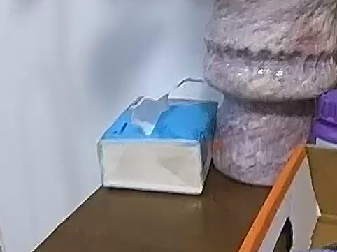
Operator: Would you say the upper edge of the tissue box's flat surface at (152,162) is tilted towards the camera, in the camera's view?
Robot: yes
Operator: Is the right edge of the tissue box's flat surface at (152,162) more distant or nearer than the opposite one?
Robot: nearer
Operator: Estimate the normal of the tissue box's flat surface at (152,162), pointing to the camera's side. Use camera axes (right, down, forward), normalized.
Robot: x=-0.21, y=0.31, z=-0.93
